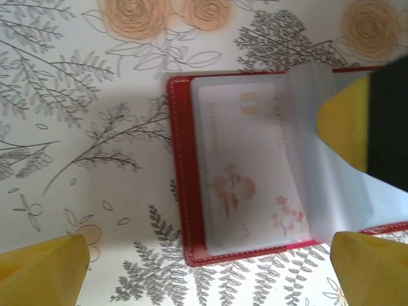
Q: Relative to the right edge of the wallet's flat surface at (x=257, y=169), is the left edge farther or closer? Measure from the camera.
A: Closer.
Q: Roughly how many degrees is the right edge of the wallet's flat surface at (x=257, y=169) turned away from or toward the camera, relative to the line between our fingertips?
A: 6 deg away.
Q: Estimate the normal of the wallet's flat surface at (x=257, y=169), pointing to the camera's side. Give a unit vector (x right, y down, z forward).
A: (0.09, -0.02, -1.00)
